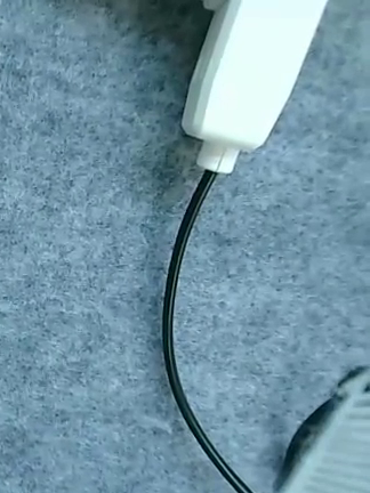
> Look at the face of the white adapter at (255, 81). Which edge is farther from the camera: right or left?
Right.
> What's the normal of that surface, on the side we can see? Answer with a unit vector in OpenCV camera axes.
x=0.17, y=0.28, z=-0.94
